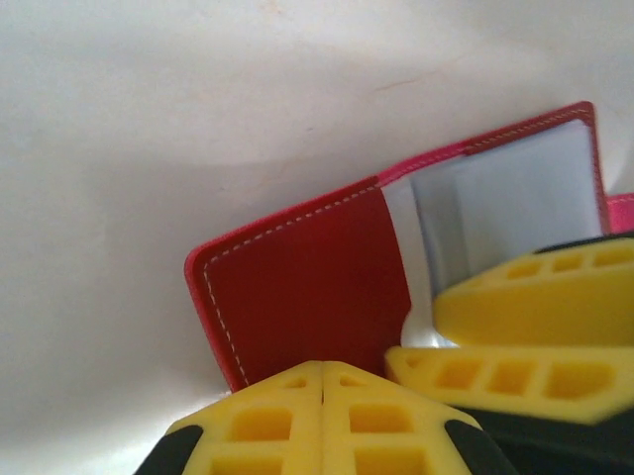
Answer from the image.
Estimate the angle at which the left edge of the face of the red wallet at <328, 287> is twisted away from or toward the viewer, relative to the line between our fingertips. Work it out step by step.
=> Normal (right, down, forward): x=0.52, y=0.02, z=-0.85
Line between the fingertips: x=1.00, y=-0.02, z=-0.02
Result: 32° toward the viewer
